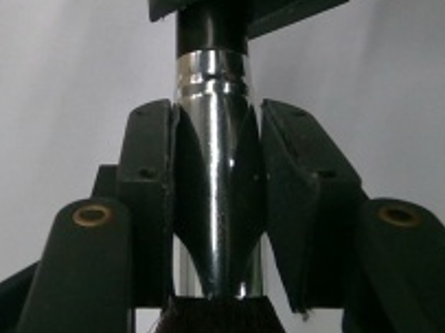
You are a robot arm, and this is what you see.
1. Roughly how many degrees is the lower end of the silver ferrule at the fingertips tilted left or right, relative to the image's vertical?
right by 3°
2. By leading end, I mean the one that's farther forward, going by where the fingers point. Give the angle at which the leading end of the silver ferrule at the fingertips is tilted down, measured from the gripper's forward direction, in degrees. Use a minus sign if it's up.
-64
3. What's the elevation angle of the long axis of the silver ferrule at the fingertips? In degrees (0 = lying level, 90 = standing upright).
0°
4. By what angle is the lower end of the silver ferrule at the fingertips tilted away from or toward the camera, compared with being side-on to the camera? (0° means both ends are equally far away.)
toward the camera by 2°
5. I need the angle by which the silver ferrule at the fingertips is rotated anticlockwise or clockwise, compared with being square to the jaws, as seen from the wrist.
anticlockwise by 2°
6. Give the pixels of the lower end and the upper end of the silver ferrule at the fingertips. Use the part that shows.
(x=224, y=296) and (x=211, y=51)
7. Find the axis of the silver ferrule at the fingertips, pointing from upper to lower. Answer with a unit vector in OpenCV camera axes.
x=0.05, y=1.00, z=-0.03
